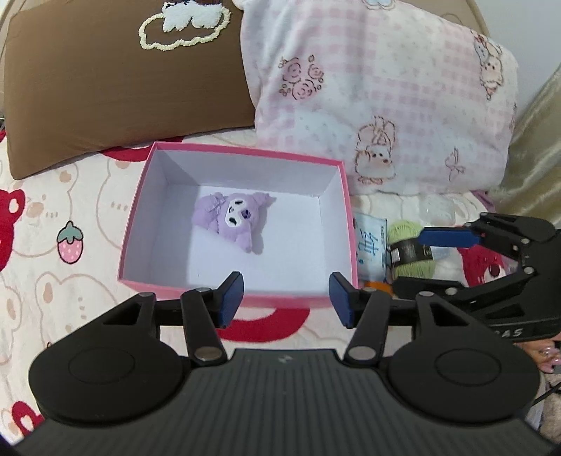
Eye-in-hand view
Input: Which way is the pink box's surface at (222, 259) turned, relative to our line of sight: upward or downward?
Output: up
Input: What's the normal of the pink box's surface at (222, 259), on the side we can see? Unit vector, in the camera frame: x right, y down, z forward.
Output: (0.18, -0.39, -0.90)
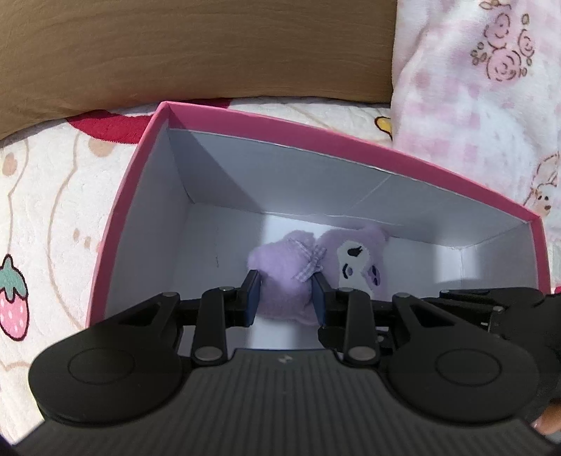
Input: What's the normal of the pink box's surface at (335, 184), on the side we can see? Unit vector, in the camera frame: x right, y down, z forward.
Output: (-0.11, 0.93, -0.34)
